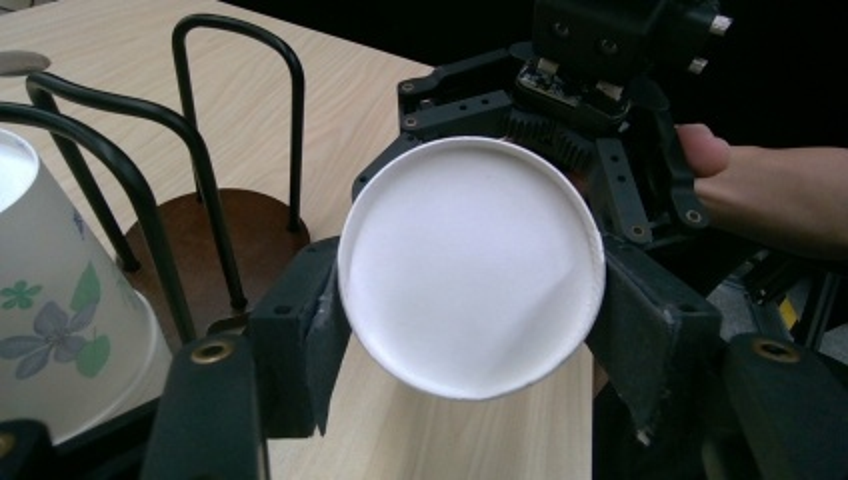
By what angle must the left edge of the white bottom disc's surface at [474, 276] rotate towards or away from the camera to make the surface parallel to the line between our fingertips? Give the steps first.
Normal (right, down, forward): (-0.06, -0.10, -0.99)
Line between the fingertips: (1.00, 0.00, 0.00)
Result: Turn it towards the camera by 3 deg

